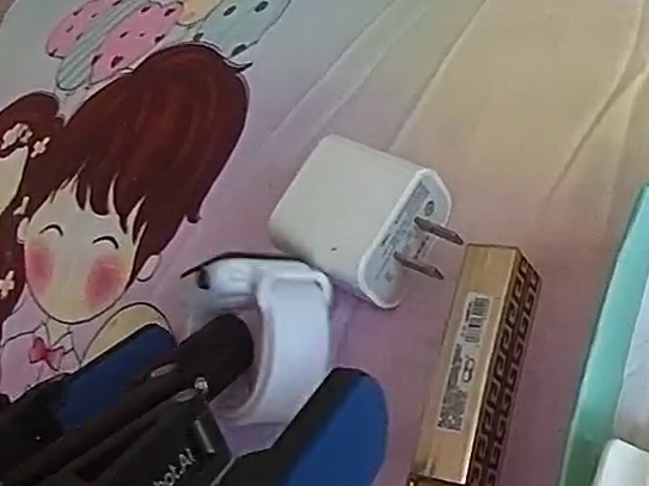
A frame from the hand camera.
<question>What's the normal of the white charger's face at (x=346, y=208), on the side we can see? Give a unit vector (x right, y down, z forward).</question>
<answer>(-0.47, -0.48, -0.74)</answer>
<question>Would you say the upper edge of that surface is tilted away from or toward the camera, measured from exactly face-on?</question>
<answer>away</answer>
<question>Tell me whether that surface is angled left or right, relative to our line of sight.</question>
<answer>left</answer>
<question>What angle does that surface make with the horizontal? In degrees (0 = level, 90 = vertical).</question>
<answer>4°</answer>
